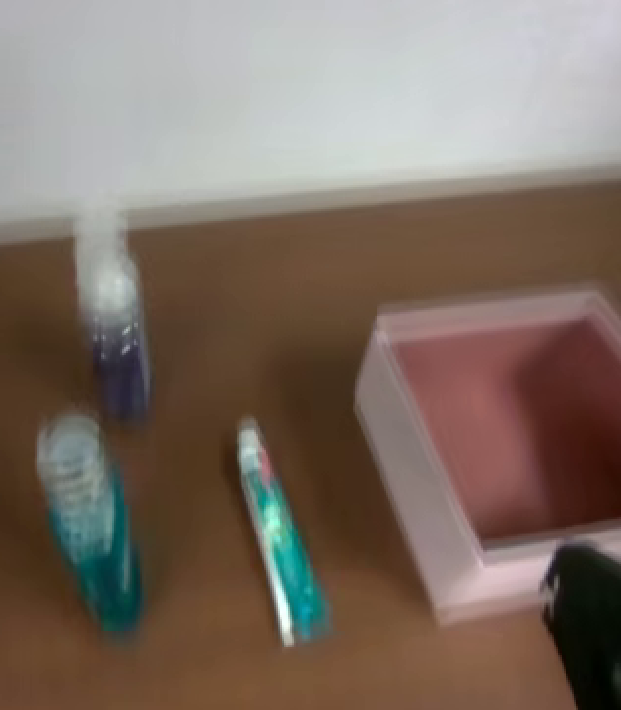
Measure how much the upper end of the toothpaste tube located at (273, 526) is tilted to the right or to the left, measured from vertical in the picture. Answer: 18 deg left.
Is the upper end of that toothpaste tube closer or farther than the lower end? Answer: Farther.
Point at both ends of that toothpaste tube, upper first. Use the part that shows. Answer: (240, 421) and (309, 640)
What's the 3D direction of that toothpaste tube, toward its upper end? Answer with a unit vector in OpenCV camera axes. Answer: (-0.33, -0.80, 0.51)
